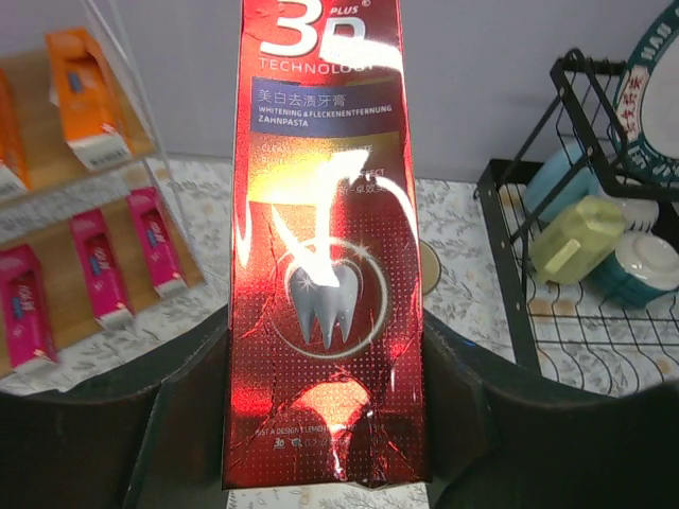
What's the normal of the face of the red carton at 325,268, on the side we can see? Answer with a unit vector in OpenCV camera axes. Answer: x=0.06, y=-0.31, z=-0.95
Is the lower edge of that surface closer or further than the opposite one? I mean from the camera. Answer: Closer
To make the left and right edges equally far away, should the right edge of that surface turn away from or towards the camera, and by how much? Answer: Turn it 2° towards the camera
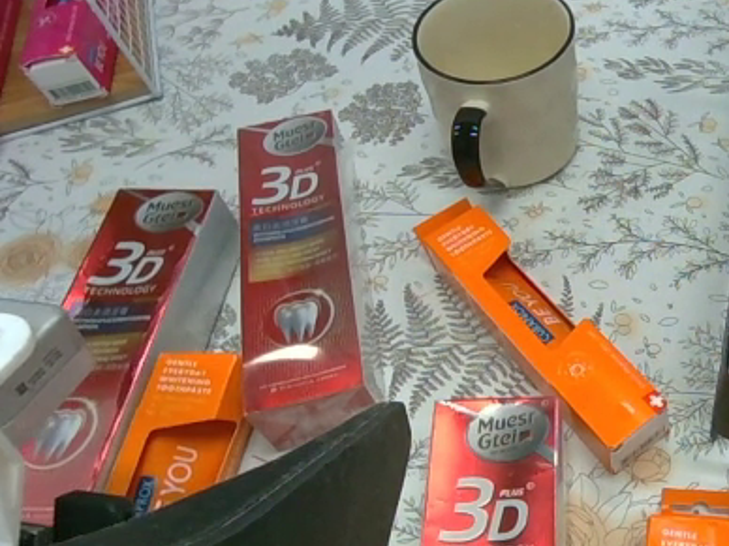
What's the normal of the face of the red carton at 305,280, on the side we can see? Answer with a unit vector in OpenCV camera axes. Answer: x=-0.29, y=-0.59, z=-0.75
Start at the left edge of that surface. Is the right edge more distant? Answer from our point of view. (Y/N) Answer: N
